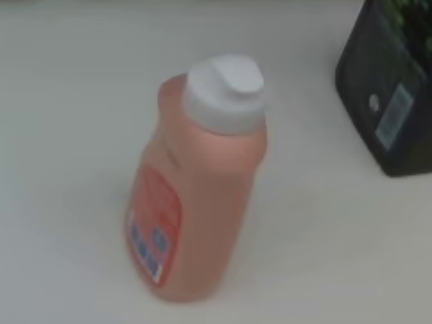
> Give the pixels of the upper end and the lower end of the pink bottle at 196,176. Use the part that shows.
232,53 and 162,298
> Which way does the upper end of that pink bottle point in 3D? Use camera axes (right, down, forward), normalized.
[0.21, -0.71, -0.68]
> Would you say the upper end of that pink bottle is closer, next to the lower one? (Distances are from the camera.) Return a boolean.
True
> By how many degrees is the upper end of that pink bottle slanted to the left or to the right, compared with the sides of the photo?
16° to the right.
